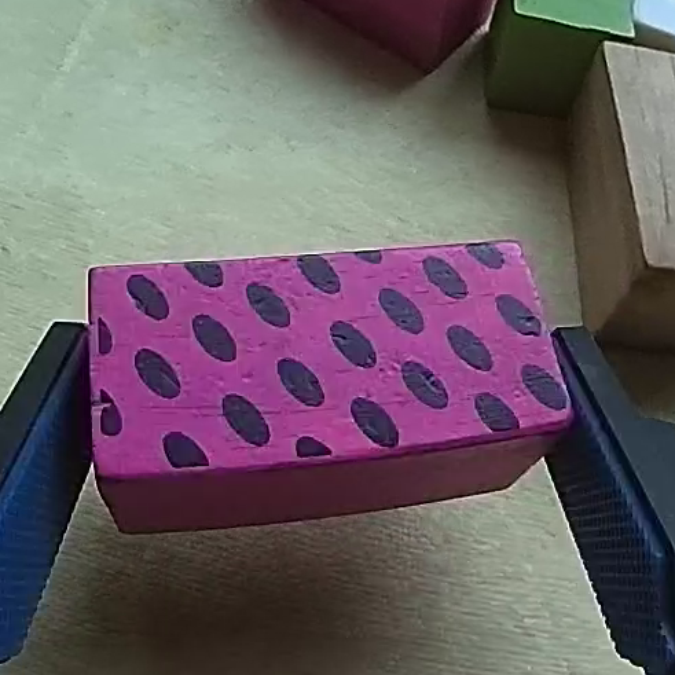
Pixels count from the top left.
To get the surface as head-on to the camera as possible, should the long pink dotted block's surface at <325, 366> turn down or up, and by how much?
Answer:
Turn it 24 degrees down.
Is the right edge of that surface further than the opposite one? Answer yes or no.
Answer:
Yes.
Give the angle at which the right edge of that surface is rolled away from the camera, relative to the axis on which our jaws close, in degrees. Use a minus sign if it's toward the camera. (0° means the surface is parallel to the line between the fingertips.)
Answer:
6
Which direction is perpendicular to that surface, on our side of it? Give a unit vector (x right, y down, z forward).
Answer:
[0.15, -0.43, -0.89]
